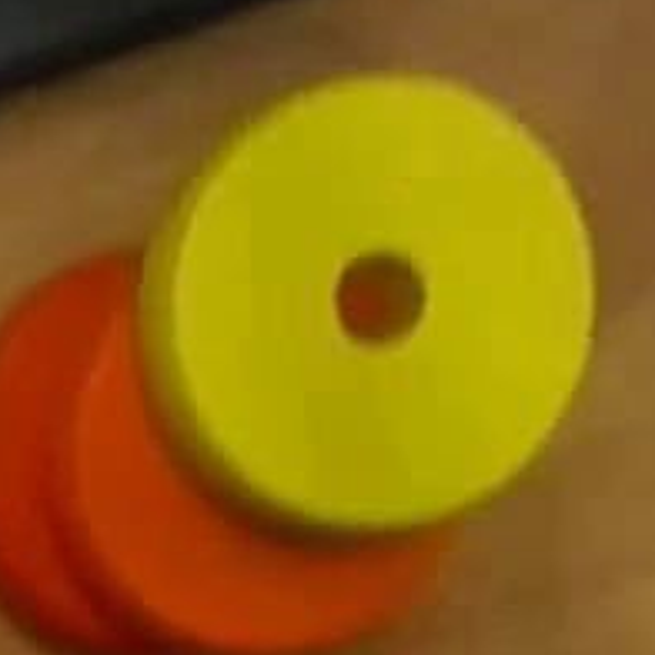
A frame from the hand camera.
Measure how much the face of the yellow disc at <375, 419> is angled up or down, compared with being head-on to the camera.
up by 2°

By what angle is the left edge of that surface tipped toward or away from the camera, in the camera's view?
toward the camera by 22°

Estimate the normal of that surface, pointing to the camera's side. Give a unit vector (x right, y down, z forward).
[0.35, -0.06, -0.93]

